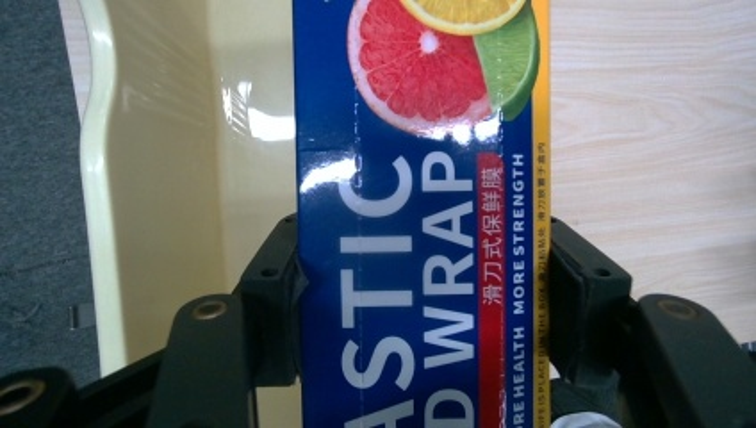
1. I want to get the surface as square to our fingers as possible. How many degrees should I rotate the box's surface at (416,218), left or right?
turn it left by 2°
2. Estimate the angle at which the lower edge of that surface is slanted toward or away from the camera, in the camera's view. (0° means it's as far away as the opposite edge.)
away from the camera by 1°
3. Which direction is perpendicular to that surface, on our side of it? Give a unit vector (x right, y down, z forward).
x=0.03, y=0.01, z=-1.00
